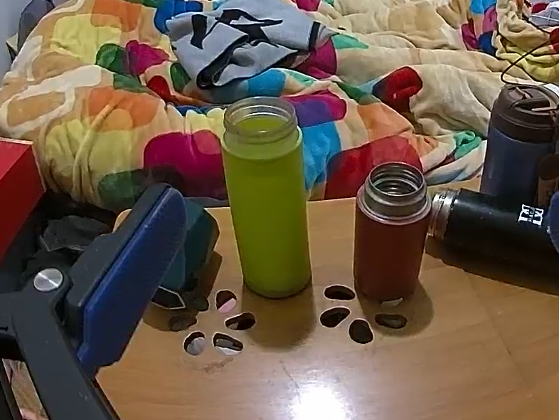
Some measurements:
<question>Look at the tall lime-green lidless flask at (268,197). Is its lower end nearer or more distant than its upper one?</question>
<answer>more distant</answer>
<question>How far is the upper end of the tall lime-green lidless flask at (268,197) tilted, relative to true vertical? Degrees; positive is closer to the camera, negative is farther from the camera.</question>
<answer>-3</answer>
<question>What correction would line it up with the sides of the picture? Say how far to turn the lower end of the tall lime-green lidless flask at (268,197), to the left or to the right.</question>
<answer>turn it left by 5°</answer>
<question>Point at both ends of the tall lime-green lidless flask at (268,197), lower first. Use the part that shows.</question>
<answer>(279,297) and (260,97)</answer>
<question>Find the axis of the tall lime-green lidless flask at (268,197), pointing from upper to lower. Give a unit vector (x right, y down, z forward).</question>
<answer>x=0.05, y=0.77, z=0.63</answer>
